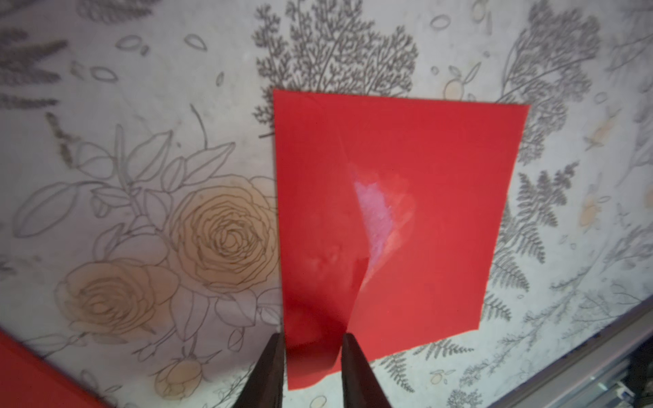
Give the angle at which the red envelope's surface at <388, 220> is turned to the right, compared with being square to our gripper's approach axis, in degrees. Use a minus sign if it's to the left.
17
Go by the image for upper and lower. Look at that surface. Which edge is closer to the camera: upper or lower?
upper
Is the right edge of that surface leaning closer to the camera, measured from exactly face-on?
no
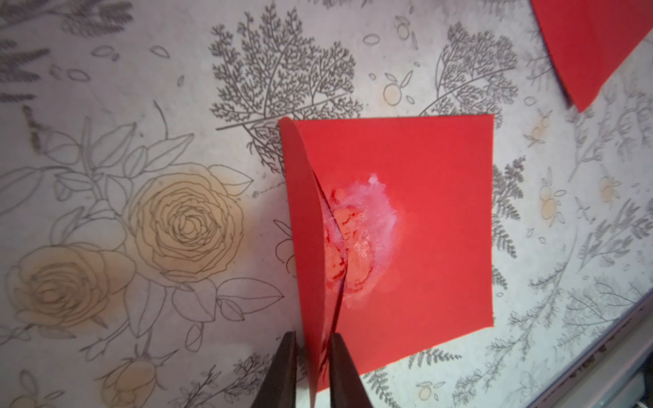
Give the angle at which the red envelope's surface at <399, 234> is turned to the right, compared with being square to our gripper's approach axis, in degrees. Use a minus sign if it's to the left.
20
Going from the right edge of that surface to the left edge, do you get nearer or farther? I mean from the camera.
nearer
